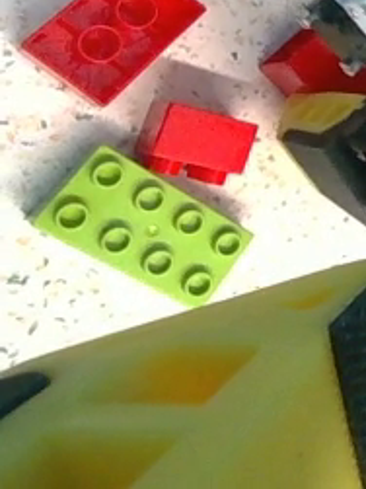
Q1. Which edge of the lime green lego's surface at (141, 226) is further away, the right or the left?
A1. right

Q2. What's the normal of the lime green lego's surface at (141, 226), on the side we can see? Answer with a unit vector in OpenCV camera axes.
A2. [0.21, 0.15, -0.97]

